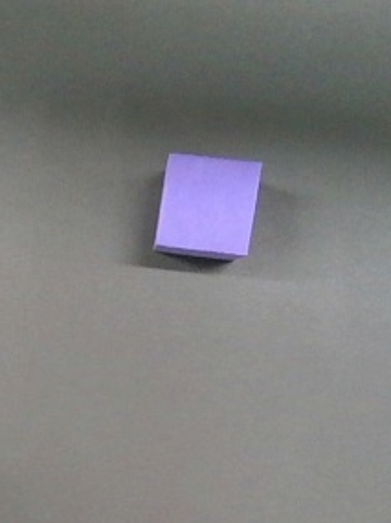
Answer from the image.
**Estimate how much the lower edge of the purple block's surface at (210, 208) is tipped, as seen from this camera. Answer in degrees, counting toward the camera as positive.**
5

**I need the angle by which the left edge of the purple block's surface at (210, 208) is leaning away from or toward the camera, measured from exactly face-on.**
1° away from the camera.

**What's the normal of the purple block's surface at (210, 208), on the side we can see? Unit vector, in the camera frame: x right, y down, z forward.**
(-0.03, -0.02, -1.00)

